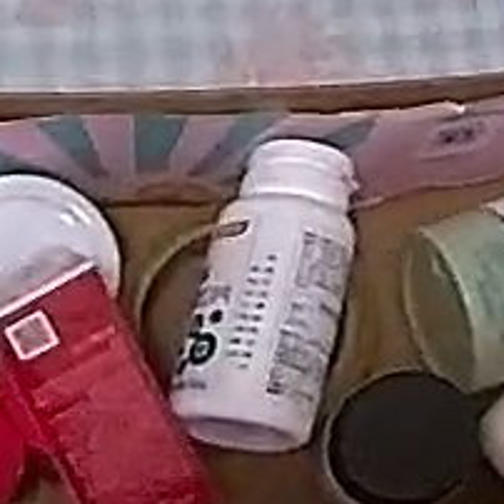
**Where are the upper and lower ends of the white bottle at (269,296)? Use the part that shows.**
(306,139) and (227,450)

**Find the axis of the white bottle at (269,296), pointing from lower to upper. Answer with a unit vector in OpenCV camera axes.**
x=0.20, y=-0.92, z=0.35

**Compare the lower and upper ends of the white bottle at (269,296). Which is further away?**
upper

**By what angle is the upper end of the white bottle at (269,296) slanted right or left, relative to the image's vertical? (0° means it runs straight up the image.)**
14° right

